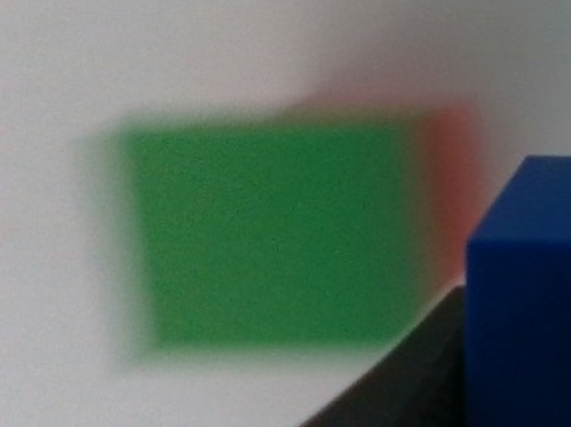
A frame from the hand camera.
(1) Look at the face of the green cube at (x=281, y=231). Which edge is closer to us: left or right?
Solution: the right edge
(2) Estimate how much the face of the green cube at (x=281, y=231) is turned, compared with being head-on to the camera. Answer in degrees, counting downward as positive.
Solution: 13
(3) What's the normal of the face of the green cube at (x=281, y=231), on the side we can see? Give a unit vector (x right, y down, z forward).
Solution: x=-0.33, y=0.20, z=-0.92
